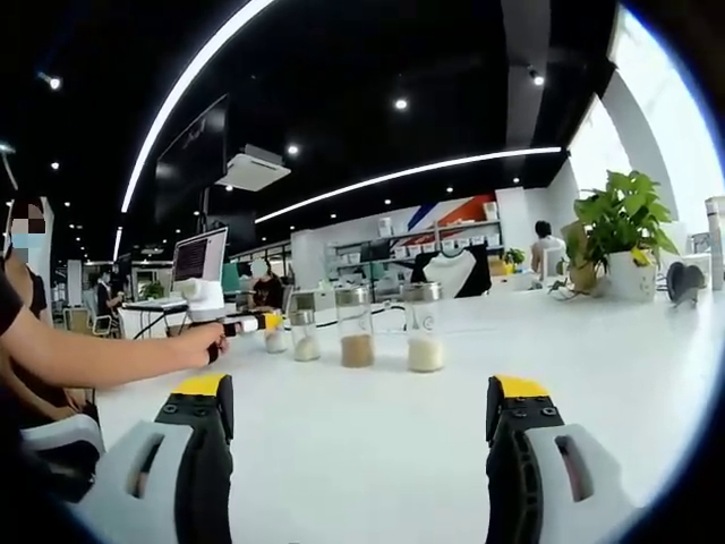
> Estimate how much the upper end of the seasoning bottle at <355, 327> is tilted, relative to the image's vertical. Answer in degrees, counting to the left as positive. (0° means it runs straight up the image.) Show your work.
Ends: upper <353, 287>; lower <358, 367>
Result: 4
